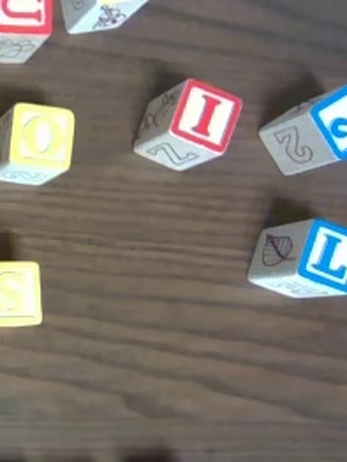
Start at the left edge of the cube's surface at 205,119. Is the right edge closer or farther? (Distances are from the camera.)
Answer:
Farther.
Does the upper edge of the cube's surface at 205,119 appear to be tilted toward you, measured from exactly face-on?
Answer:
Nope.
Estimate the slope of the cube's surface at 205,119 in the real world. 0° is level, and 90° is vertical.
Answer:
1 degree.
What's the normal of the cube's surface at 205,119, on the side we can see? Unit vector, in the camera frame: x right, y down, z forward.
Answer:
x=0.57, y=-0.14, z=-0.81
